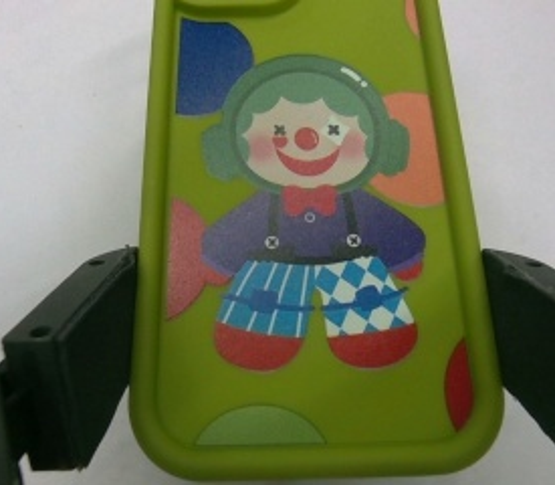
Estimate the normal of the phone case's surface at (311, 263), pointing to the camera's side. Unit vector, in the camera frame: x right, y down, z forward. x=0.01, y=-0.29, z=-0.96
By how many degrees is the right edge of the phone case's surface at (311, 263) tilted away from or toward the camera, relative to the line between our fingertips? 0 degrees
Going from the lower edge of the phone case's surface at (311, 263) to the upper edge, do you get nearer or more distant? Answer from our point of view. More distant
